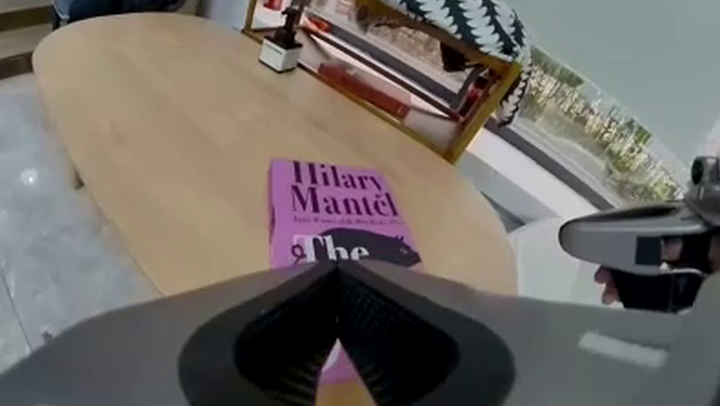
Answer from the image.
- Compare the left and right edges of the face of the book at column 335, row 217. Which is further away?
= right
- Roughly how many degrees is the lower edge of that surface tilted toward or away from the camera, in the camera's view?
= toward by 37 degrees
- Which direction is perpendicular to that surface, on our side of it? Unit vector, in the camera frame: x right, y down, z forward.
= [0.39, -0.61, -0.69]
